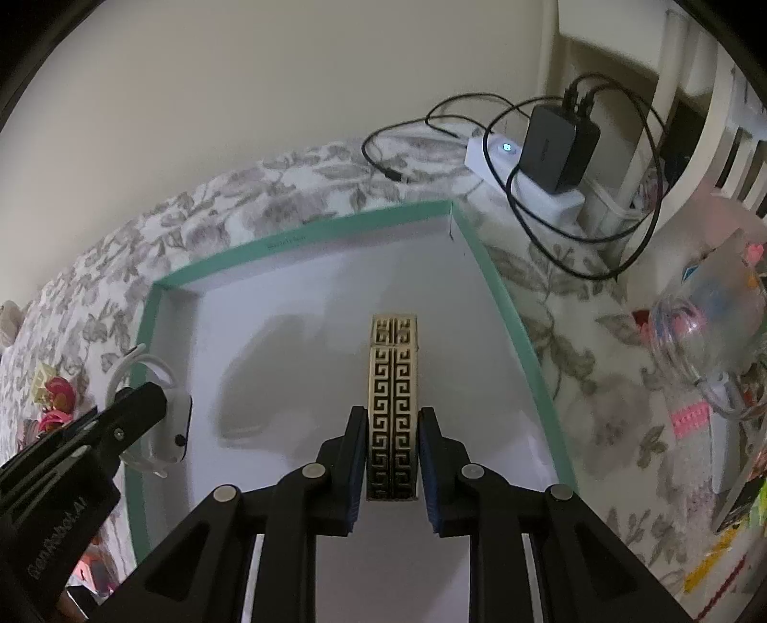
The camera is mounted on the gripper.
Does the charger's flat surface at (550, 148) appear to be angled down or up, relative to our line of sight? down
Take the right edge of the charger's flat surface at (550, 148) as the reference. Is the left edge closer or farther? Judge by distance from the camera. farther
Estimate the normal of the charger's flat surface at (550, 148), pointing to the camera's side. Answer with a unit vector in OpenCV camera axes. [-0.86, 0.48, -0.18]
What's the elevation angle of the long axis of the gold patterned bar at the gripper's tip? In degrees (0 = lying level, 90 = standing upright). 10 deg
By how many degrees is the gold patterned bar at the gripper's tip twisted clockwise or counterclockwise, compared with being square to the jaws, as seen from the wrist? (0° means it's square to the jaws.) clockwise by 3 deg
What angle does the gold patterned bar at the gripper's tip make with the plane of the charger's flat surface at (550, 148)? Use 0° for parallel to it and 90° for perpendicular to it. 34 deg
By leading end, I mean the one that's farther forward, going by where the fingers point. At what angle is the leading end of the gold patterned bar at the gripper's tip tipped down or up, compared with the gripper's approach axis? up by 58 deg
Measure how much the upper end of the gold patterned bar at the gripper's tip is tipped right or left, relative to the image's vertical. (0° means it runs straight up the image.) right by 3 deg
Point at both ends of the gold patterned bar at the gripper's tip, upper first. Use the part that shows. (397, 314) and (389, 500)
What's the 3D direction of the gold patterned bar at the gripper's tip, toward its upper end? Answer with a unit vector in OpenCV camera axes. [0.05, -0.93, 0.38]
